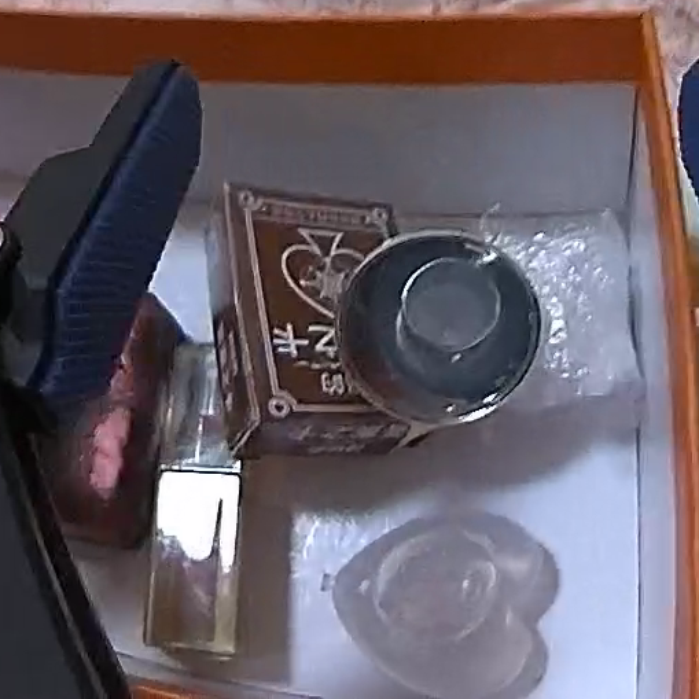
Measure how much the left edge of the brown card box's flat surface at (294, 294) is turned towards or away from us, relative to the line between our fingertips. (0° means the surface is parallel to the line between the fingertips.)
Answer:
20 deg towards us
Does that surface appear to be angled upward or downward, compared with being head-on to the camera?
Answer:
upward
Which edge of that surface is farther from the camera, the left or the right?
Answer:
the right edge
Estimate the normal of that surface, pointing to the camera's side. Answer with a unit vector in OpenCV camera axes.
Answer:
x=0.28, y=-0.47, z=-0.84
